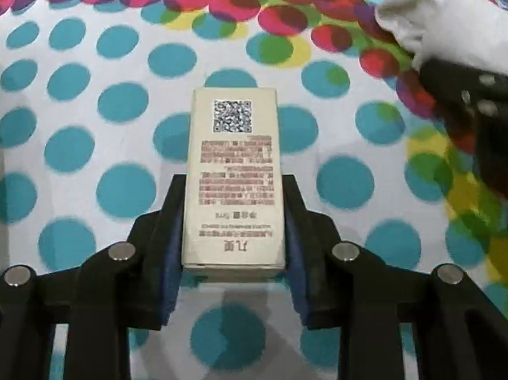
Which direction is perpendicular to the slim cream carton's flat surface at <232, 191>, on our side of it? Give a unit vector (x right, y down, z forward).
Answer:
x=0.08, y=-0.31, z=-0.95
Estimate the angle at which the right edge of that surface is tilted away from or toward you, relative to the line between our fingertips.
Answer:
1° away.
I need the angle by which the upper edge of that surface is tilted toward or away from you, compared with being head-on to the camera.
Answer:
18° away.
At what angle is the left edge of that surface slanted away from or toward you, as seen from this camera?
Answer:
2° toward.
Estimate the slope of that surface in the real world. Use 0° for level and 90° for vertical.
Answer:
5°.
